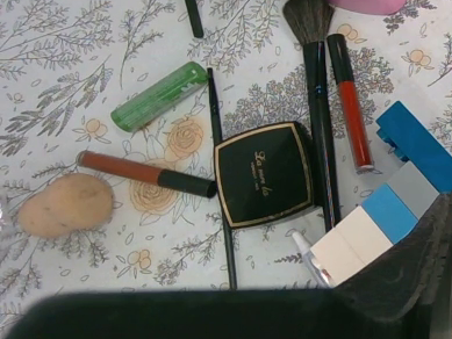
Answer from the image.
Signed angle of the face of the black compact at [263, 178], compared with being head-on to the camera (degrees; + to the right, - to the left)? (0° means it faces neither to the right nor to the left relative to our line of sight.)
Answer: -28
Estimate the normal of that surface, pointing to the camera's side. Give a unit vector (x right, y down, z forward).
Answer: [-0.52, -0.13, -0.84]
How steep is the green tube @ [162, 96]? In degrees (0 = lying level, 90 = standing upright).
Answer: 4°
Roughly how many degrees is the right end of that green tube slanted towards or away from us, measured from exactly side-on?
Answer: 17° towards us
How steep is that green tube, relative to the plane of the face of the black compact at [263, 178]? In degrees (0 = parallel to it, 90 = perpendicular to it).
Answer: 5°
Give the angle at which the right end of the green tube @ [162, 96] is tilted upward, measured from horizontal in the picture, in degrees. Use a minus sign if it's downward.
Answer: 33
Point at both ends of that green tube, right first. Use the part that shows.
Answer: [204, 69] and [117, 125]
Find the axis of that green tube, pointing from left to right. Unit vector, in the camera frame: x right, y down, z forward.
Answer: [0.76, -0.58, -0.29]
